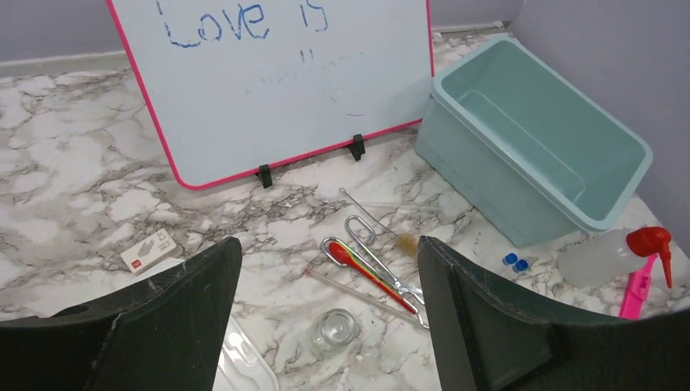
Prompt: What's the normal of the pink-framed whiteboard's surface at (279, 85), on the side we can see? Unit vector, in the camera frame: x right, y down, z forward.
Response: (0.43, 0.29, -0.85)

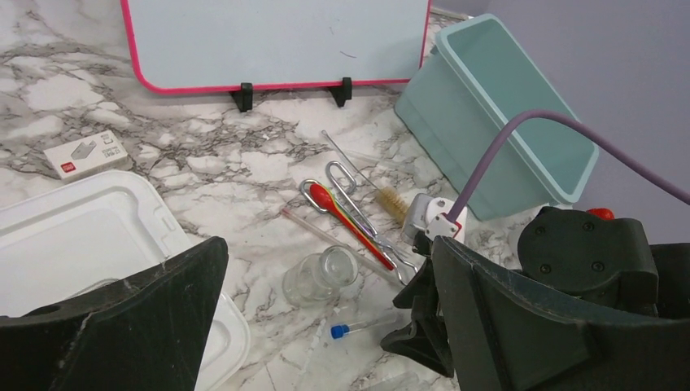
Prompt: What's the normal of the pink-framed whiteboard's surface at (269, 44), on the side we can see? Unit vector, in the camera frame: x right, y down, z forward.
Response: (0.60, 0.37, -0.71)

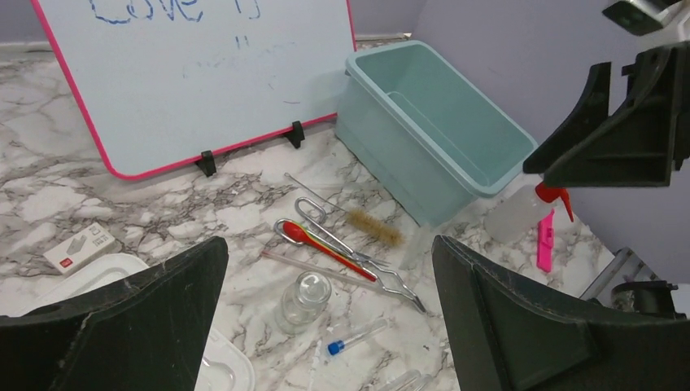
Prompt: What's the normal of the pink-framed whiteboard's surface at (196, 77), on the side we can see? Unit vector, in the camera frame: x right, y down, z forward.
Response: (0.65, 0.16, -0.74)

